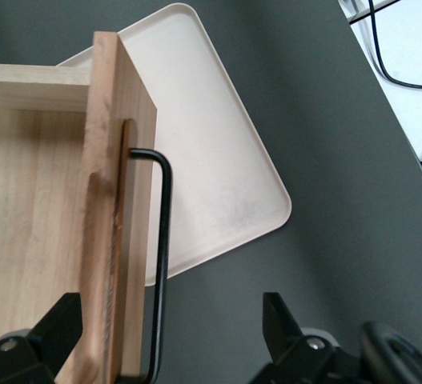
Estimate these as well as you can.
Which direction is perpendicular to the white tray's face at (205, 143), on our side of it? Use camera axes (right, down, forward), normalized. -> x=-0.04, y=-0.04, z=-1.00
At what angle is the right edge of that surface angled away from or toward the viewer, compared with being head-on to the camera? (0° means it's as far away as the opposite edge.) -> 3° toward
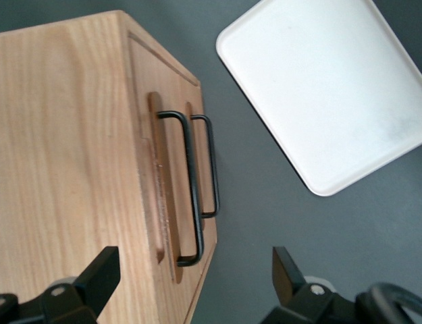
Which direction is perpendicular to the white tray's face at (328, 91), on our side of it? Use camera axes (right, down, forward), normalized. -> x=-0.16, y=0.13, z=-0.98
